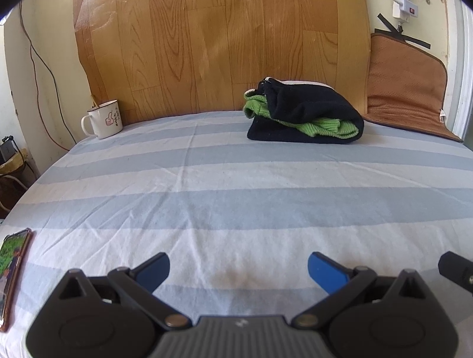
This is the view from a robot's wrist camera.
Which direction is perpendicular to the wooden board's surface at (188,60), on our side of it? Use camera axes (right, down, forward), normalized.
[0.01, 0.56, -0.83]

